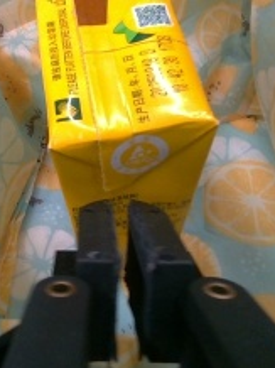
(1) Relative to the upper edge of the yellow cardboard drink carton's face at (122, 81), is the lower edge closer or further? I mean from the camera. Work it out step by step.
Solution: Normal (right, down, forward): x=0.03, y=-0.47, z=-0.88
Result: closer
